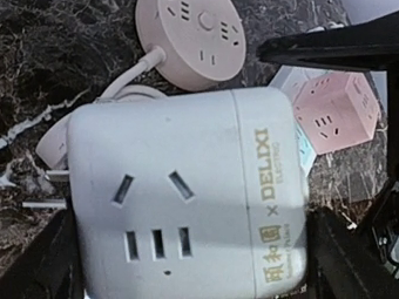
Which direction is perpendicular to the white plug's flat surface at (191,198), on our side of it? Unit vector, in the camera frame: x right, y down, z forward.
[0.01, 0.06, -1.00]
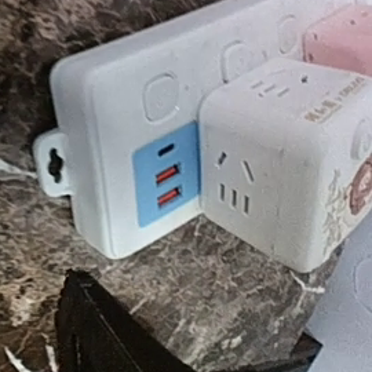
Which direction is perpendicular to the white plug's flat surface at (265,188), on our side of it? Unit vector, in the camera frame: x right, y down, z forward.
[-0.75, 0.37, -0.54]
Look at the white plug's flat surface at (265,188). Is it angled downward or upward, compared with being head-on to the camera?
Down
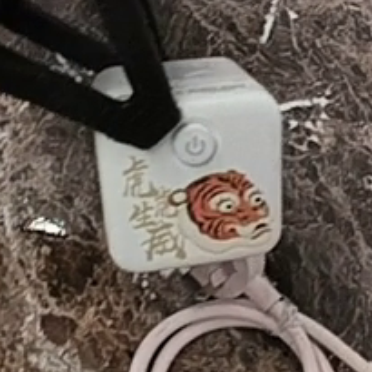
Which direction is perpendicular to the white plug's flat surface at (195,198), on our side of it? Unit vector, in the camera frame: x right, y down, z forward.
[0.14, 0.41, -0.90]
